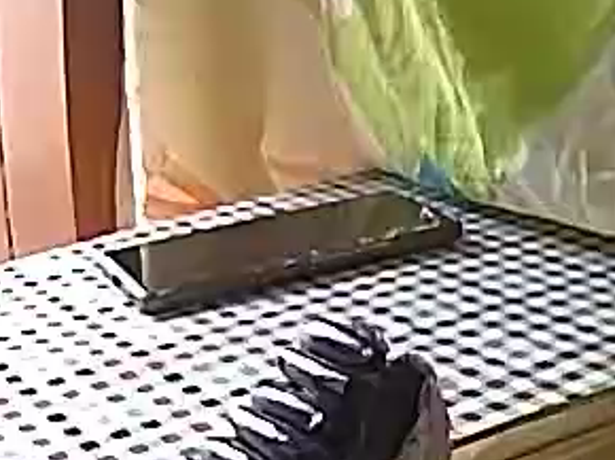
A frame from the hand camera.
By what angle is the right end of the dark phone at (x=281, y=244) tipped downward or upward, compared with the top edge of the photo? 13 degrees up
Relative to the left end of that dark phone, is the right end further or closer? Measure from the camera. further
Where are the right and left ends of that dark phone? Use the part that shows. (x=454, y=204) and (x=109, y=287)
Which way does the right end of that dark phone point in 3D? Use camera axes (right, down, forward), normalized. [0.90, -0.19, 0.39]
